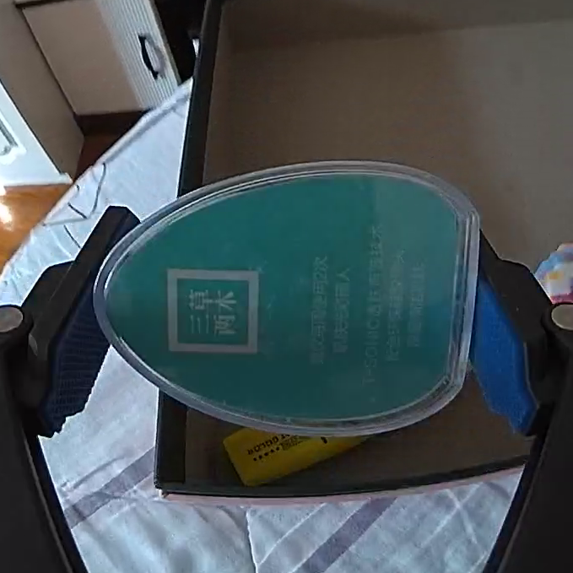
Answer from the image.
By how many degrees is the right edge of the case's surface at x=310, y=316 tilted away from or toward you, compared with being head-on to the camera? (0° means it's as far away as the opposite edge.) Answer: Away from me by 4 degrees
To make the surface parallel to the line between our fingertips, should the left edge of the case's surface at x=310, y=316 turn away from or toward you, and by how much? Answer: 0 degrees
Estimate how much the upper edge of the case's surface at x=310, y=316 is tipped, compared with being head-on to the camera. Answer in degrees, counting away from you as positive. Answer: -7
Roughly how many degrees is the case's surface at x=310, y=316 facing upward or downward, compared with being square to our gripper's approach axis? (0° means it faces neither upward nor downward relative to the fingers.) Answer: Upward by 35 degrees
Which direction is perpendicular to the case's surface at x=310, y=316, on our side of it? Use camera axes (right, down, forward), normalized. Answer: (0.03, 0.06, -1.00)
